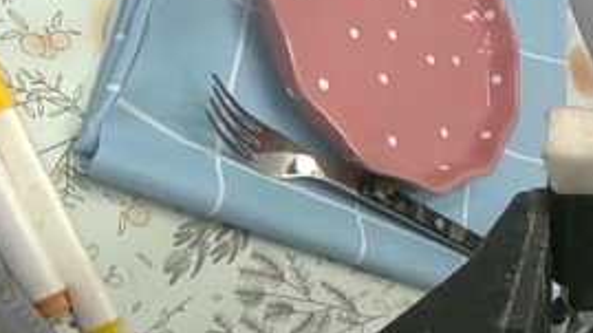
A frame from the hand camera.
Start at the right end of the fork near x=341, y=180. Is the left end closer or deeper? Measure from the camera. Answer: Closer.
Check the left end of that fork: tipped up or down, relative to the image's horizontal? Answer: Up.
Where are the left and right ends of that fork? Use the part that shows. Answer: x=192, y=113 and x=479, y=242
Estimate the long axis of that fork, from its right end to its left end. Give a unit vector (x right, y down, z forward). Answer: [-0.79, -0.37, -0.48]
